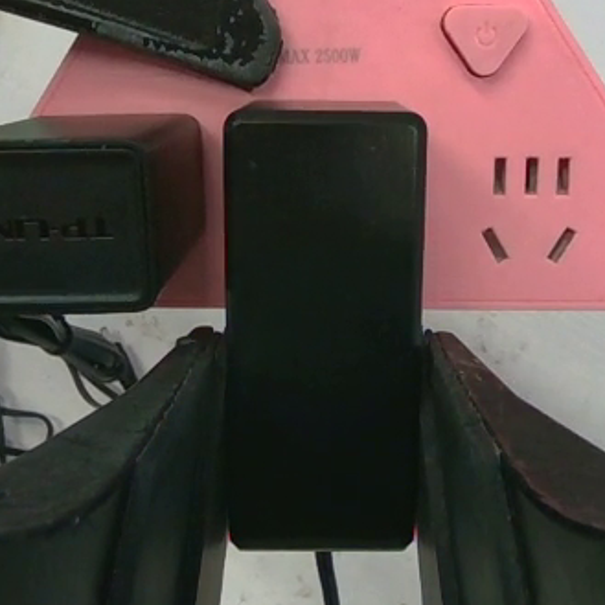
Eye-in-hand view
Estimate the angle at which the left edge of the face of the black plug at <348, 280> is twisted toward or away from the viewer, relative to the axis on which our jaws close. toward the viewer by 2 degrees
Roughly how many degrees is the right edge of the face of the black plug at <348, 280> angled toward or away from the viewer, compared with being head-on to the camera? away from the viewer by 3 degrees
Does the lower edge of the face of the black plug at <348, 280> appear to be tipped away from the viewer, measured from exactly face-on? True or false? true
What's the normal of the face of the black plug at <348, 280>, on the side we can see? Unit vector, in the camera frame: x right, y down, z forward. x=0.00, y=0.21, z=-0.98
